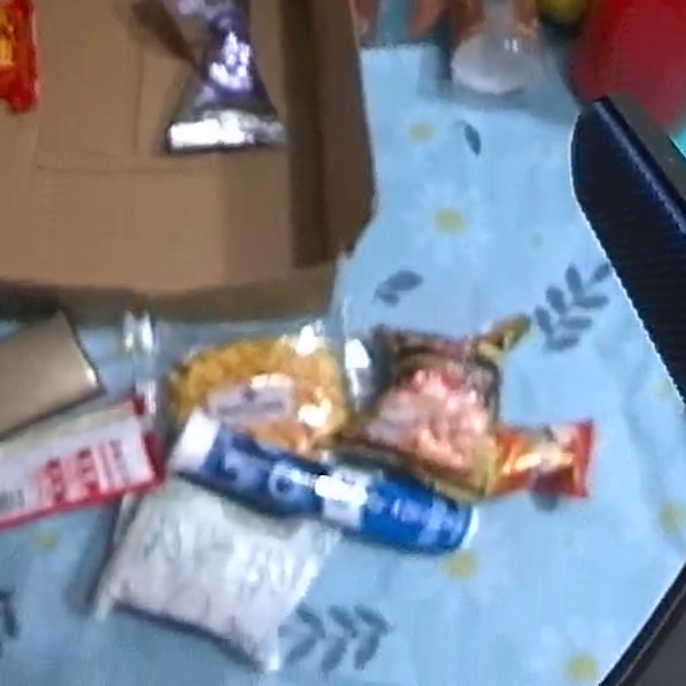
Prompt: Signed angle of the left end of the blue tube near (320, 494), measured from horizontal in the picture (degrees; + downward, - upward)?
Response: -17

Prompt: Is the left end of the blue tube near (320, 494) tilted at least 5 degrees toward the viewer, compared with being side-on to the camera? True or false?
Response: True.

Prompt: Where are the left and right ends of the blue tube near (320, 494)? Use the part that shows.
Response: (172, 442) and (471, 533)

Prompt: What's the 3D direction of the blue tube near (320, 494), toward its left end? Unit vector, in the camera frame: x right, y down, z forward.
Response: x=-0.91, y=-0.36, z=-0.20

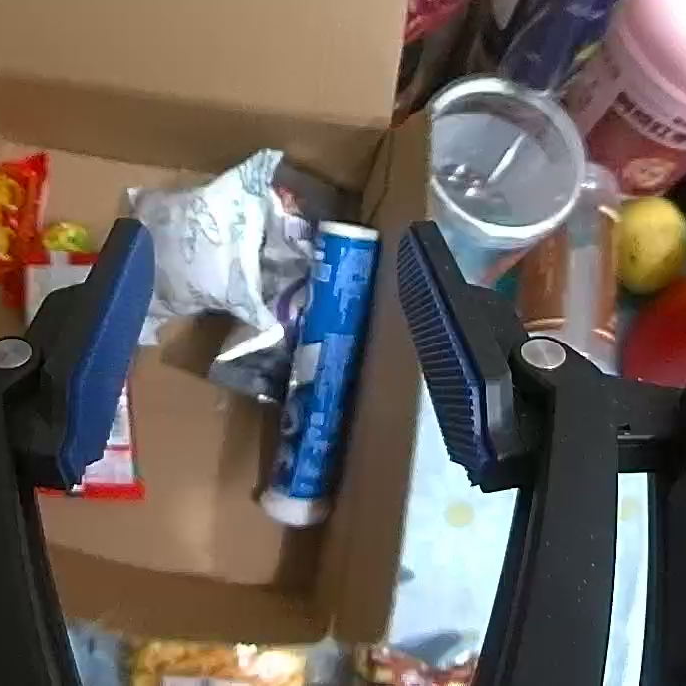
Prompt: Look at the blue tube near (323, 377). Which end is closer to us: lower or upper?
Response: Upper.

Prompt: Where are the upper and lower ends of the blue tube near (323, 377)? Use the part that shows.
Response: (351, 222) and (291, 528)

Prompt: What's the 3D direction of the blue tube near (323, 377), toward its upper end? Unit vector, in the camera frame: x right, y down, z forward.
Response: x=0.17, y=-0.96, z=-0.22

